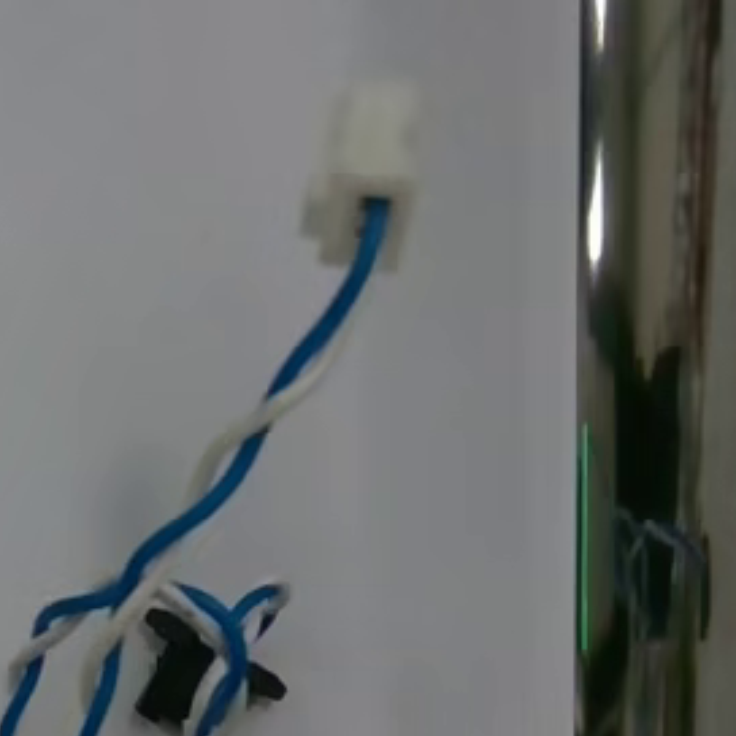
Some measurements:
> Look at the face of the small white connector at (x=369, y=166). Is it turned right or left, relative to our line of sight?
right
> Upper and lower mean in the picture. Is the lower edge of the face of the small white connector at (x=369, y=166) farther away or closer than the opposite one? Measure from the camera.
closer
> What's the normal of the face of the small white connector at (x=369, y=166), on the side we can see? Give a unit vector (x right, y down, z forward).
x=0.32, y=-0.13, z=-0.94
